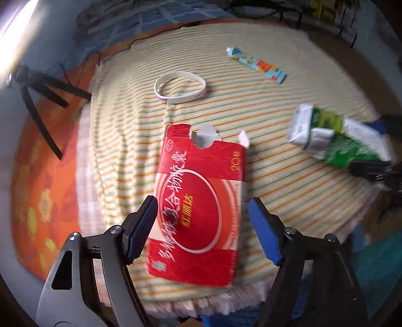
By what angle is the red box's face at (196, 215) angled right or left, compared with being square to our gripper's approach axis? left by 4°
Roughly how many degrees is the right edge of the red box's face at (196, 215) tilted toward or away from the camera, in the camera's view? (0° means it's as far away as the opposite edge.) toward by 5°
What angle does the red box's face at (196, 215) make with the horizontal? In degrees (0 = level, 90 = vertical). 1°
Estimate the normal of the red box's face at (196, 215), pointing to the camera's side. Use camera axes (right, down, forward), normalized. x=-0.05, y=-0.31, z=-0.95
